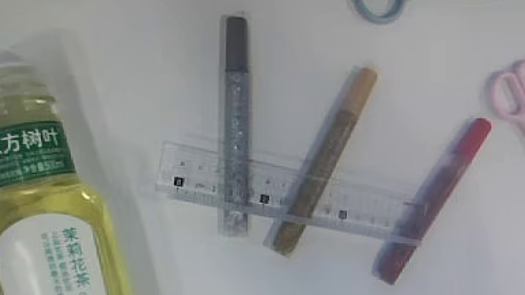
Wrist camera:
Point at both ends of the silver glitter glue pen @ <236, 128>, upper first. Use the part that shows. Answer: <237, 17> and <235, 235>
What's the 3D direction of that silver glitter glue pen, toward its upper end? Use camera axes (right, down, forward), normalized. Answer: x=0.01, y=-0.99, z=0.14
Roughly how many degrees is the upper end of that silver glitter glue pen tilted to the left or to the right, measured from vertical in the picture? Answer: 0 deg
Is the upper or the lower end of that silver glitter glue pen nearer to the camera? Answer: The lower end
